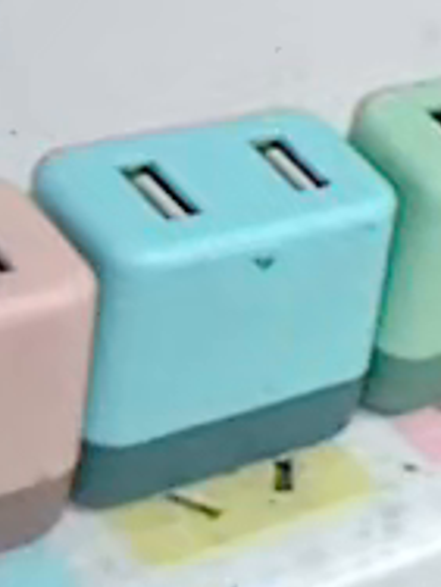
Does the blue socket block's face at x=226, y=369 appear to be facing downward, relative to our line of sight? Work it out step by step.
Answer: Normal (right, down, forward): (0.49, 0.60, -0.63)
Result: yes
